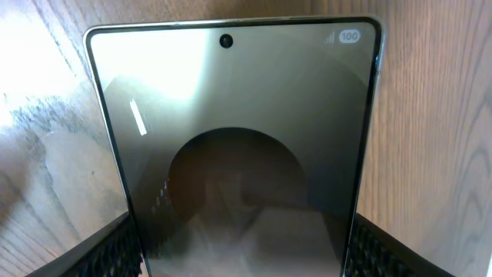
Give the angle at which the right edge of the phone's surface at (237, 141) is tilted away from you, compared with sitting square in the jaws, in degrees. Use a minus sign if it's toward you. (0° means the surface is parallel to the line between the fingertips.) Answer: -1
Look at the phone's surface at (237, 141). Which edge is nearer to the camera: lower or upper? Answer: upper
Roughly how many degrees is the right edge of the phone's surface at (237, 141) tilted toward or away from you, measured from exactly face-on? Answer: 4 degrees toward
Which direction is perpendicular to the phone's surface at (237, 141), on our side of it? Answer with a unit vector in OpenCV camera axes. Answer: (-0.03, 0.39, -0.92)
